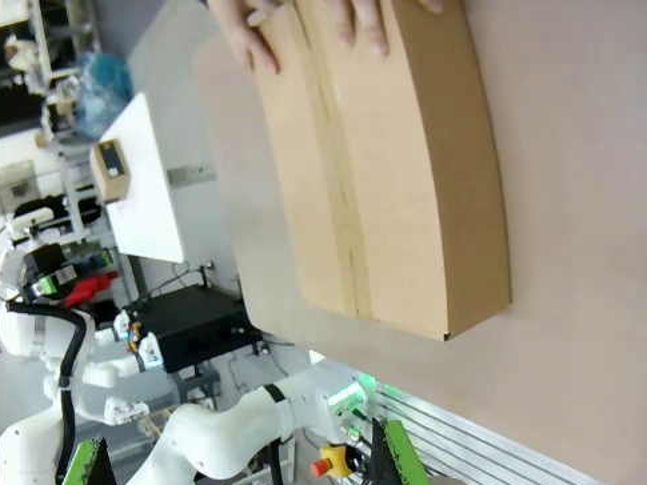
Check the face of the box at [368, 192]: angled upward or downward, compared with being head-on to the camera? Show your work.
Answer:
Normal (right, down, forward): [-0.80, 0.23, -0.56]
Result: down
